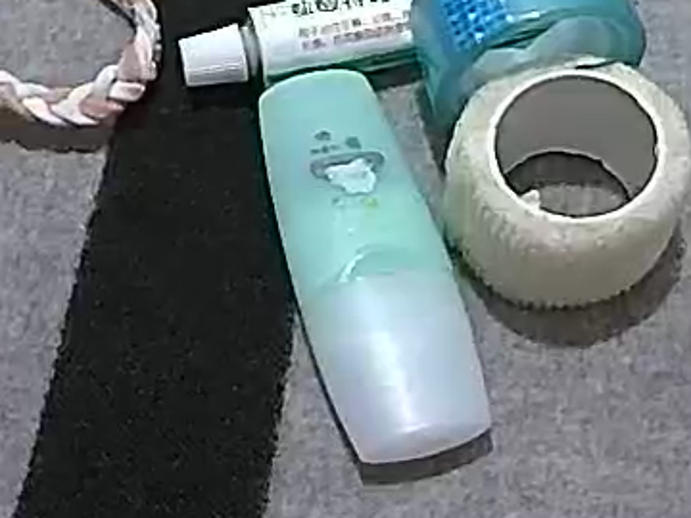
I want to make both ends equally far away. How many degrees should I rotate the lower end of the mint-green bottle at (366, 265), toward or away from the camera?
turn it 25° away from the camera
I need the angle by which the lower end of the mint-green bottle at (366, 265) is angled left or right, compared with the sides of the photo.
18° right
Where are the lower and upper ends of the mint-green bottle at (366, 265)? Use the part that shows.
(428, 455) and (304, 73)
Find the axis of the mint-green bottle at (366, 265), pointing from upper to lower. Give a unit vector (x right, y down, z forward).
[0.27, 0.87, -0.42]
